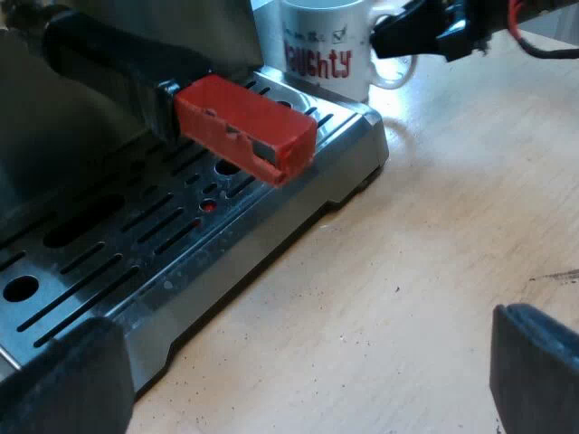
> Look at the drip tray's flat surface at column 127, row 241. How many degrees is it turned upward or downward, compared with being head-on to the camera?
up by 44 deg
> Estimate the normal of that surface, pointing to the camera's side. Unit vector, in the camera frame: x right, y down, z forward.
x=-0.03, y=-0.71, z=-0.70
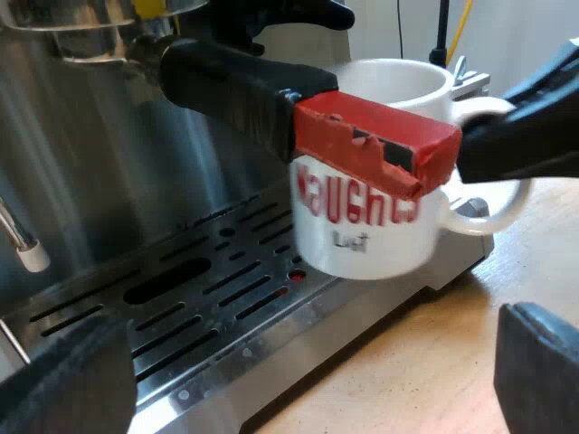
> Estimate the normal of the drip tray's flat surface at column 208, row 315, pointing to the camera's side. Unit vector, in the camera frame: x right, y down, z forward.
x=-0.05, y=-0.85, z=-0.52
